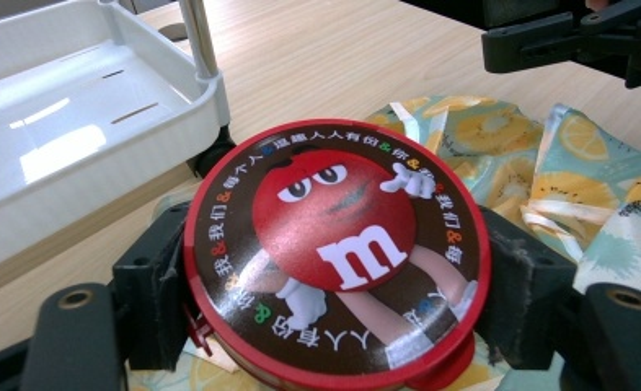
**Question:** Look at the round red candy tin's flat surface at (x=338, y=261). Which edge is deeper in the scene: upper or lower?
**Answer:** upper

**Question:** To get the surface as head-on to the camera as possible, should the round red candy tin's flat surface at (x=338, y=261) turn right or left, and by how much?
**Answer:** turn it 5° left

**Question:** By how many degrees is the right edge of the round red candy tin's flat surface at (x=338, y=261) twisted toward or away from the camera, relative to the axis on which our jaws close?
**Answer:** 1° toward

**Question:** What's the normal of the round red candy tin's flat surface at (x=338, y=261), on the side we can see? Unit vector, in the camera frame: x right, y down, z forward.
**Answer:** [0.04, -0.57, -0.82]

